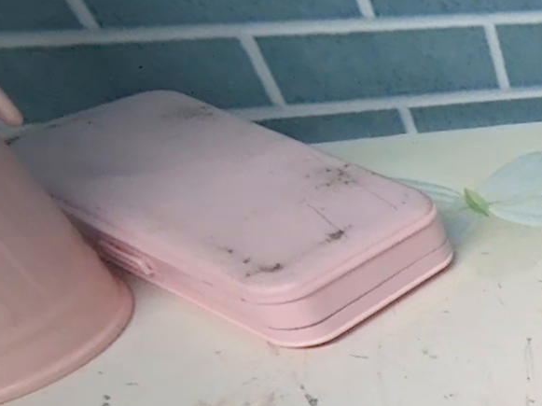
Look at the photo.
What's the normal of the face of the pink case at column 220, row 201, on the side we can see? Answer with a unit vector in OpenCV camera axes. [-0.36, -0.83, -0.43]
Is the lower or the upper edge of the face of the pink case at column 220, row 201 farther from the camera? the upper edge
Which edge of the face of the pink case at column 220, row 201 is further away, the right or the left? the left edge
